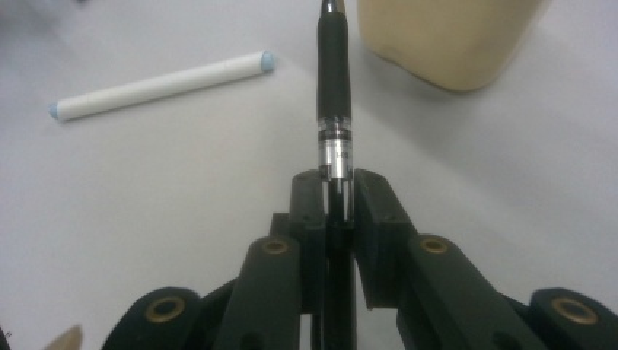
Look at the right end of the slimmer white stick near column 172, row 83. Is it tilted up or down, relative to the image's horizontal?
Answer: up
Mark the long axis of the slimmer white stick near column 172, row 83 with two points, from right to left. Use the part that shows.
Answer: column 273, row 60 and column 49, row 113
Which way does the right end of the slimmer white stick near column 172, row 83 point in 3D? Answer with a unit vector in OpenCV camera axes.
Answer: [0.98, -0.20, -0.06]
